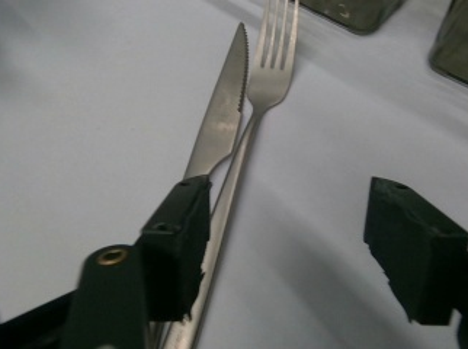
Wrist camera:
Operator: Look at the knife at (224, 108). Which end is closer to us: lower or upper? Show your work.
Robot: Ends: upper (248, 26); lower (203, 183)
Axis, lower to upper (right, down, forward): (0.22, -0.91, 0.36)
Result: The lower end
